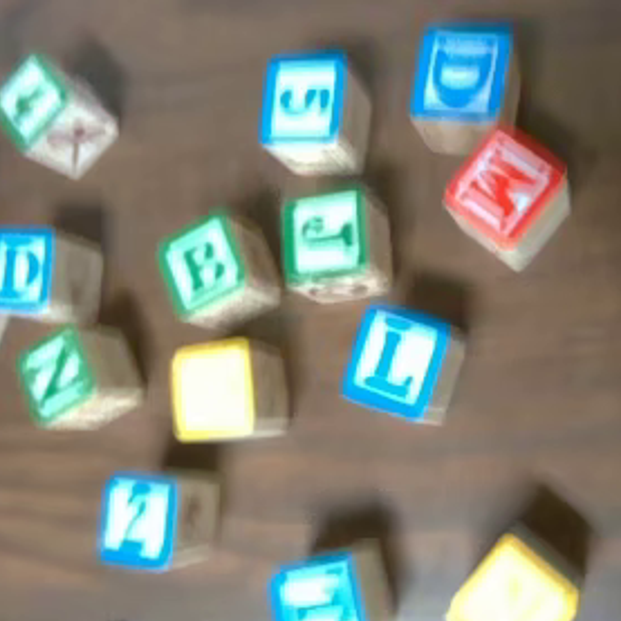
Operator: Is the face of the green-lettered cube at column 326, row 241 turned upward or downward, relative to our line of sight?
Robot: up
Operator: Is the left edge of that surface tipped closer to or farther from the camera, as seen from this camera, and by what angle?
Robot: farther by 21 degrees
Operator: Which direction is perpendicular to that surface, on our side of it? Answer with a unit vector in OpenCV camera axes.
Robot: x=-0.38, y=-0.16, z=-0.91
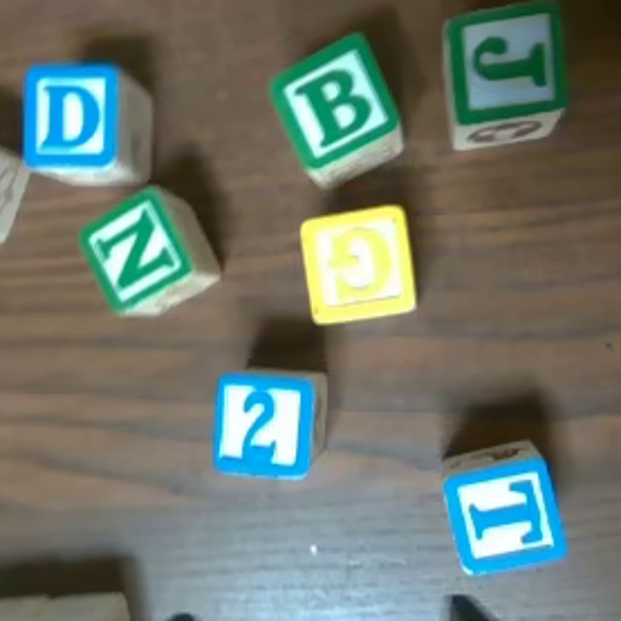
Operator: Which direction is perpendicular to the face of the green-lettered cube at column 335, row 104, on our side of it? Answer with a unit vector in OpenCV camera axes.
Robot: x=-0.17, y=-0.01, z=-0.98
